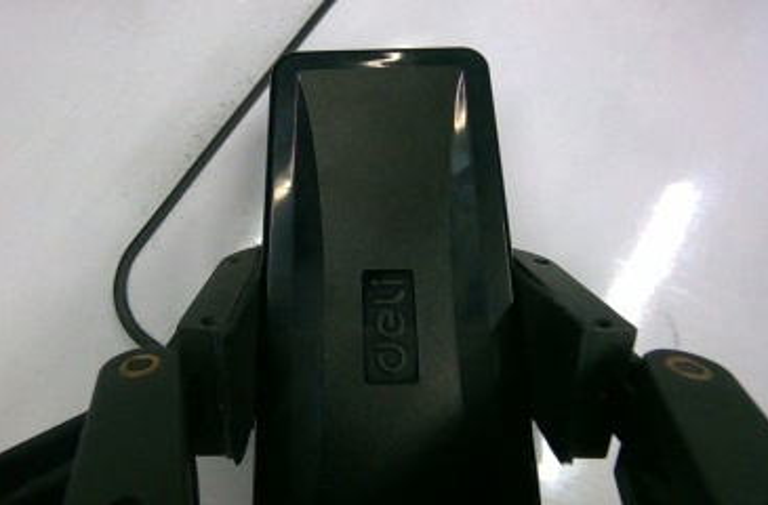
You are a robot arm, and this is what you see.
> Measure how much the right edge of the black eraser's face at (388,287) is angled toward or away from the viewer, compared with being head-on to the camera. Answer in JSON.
{"direction": "away", "degrees": 6}
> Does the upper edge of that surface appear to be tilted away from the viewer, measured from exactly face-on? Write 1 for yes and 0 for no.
1
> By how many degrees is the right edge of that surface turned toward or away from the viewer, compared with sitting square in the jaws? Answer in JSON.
{"direction": "none", "degrees": 0}
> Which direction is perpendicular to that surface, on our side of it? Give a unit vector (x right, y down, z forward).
[0.09, -0.29, -0.95]
